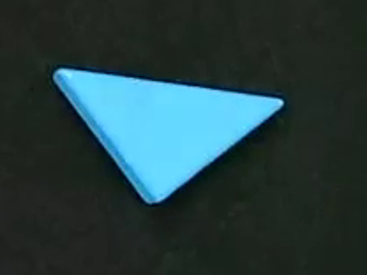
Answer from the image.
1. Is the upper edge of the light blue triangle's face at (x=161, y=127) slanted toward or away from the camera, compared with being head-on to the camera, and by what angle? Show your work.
Normal (right, down, forward): (0.30, -0.22, -0.93)
Result: 14 degrees away from the camera
